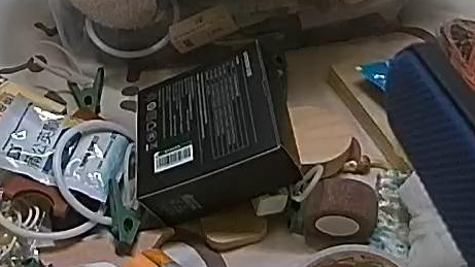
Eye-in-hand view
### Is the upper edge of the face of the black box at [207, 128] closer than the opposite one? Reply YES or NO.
NO

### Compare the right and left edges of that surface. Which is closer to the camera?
the right edge

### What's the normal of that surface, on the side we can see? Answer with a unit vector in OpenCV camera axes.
(-0.43, -0.52, -0.74)

